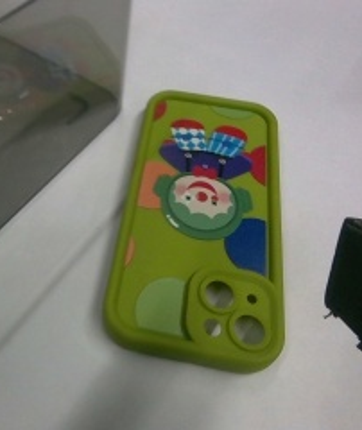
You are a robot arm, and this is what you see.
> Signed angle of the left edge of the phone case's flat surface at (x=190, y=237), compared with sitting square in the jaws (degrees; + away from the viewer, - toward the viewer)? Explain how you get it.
Normal (right, down, forward): (0.17, -0.53, -0.83)
Line between the fingertips: (0.98, 0.00, 0.21)
Result: 0
